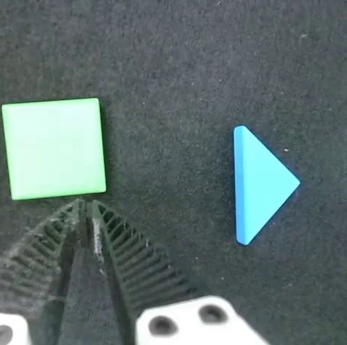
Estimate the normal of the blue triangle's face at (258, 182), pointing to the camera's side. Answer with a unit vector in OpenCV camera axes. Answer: x=0.24, y=0.05, z=-0.97
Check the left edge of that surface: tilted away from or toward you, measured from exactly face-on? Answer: toward
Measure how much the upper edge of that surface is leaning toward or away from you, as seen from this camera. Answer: toward by 5 degrees
